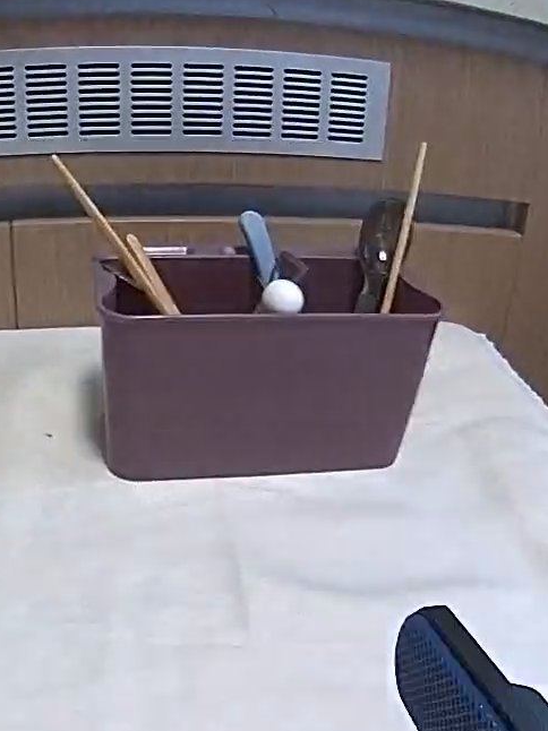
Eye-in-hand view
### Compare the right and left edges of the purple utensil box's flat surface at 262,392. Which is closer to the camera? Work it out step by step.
Normal (right, down, forward): x=0.24, y=0.54, z=-0.81
Result: the left edge

